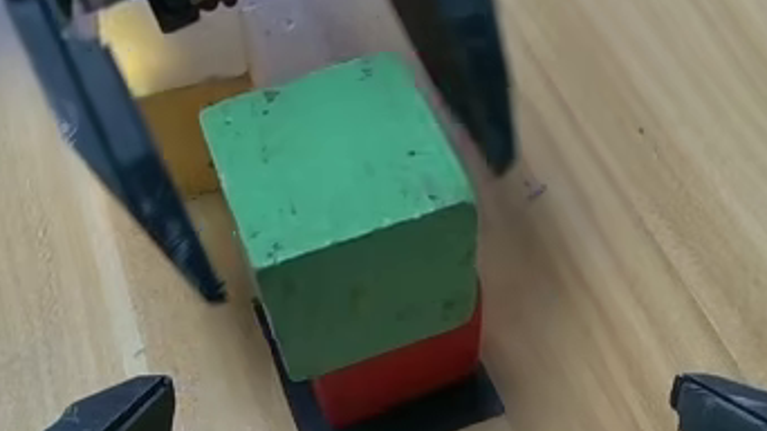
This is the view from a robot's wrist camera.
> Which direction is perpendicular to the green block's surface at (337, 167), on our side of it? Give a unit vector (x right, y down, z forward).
[-0.05, -0.61, -0.79]
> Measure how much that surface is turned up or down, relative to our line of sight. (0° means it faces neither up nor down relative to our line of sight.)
41 deg up
